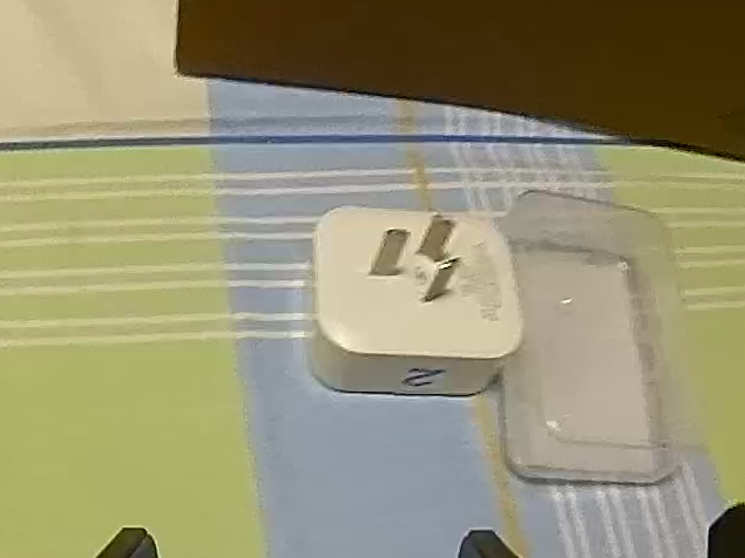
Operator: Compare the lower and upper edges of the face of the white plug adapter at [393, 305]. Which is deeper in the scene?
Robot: The upper edge.
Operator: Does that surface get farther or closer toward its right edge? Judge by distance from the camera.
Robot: Farther.
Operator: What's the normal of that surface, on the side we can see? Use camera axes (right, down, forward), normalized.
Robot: x=0.19, y=-0.50, z=-0.84
